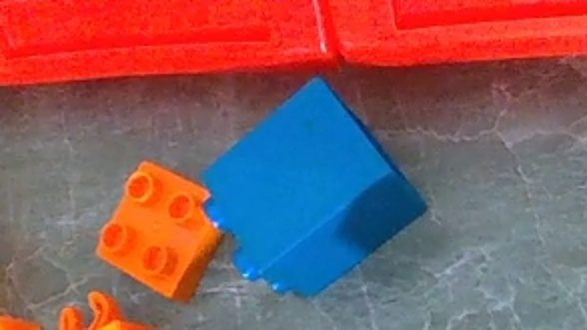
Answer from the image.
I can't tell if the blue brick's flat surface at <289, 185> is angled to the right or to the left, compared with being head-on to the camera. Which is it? To the left.
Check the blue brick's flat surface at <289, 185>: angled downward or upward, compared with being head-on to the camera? Upward.
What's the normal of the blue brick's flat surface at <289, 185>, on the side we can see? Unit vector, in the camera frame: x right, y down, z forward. [-0.42, -0.31, -0.85]
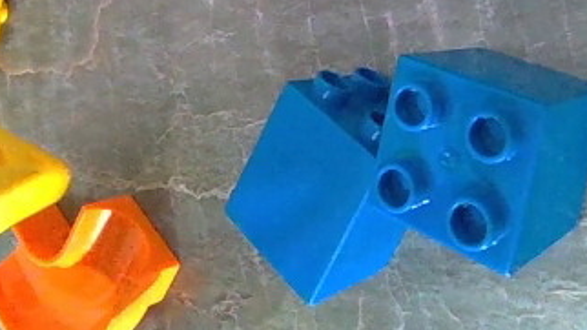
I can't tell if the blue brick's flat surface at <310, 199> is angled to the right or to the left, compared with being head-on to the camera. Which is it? To the left.
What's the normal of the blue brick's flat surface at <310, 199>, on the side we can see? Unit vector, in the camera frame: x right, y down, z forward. [-0.62, 0.13, -0.78]
